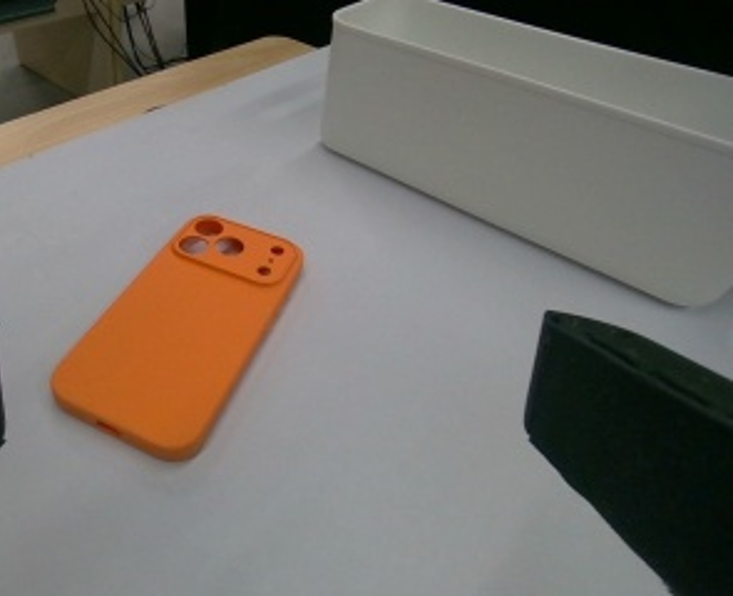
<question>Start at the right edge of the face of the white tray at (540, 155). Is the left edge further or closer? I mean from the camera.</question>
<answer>Further</answer>
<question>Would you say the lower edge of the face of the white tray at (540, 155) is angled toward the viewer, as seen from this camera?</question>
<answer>No</answer>
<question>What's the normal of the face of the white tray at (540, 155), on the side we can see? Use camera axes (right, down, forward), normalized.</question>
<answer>(-0.53, 0.52, -0.67)</answer>
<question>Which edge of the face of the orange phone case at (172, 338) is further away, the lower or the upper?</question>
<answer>Upper</answer>
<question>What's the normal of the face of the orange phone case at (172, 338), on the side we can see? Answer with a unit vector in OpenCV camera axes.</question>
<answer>(0.24, -0.70, -0.68)</answer>
